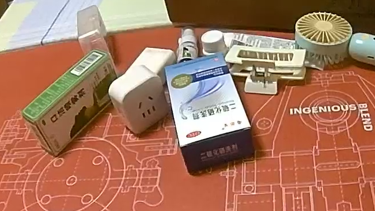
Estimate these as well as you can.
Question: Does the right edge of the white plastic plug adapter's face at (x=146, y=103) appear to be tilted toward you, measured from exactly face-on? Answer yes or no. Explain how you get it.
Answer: Normal (right, down, forward): [0.58, 0.46, -0.67]
Result: No.

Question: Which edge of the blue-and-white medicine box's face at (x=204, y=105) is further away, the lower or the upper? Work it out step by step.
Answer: Normal (right, down, forward): [-0.21, -0.72, -0.66]
Result: Upper.

